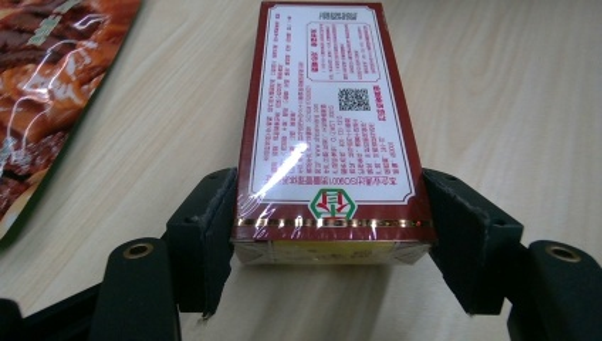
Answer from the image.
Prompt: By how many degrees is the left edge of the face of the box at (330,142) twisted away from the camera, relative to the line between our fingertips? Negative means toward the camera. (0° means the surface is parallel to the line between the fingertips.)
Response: 0

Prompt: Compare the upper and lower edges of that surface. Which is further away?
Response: Upper.

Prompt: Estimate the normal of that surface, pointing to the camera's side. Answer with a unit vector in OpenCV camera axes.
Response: [0.00, -0.52, -0.86]

